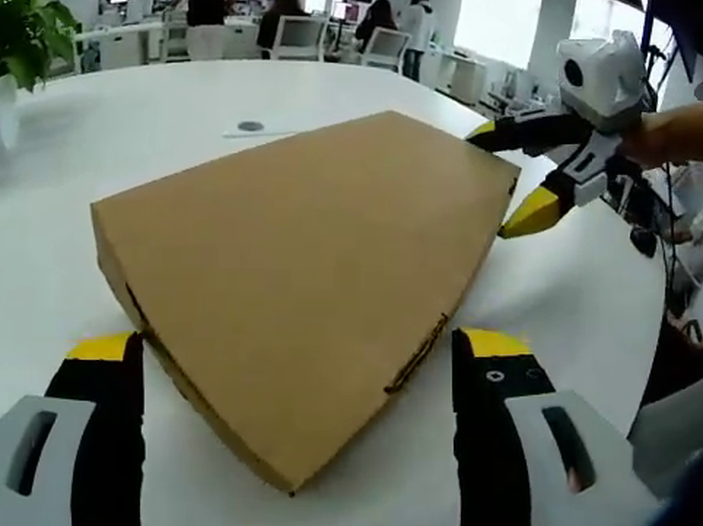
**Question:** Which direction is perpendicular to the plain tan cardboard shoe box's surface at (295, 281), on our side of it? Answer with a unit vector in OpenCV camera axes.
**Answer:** x=0.21, y=-0.68, z=-0.70

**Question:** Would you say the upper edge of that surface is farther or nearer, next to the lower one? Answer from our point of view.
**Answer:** Farther

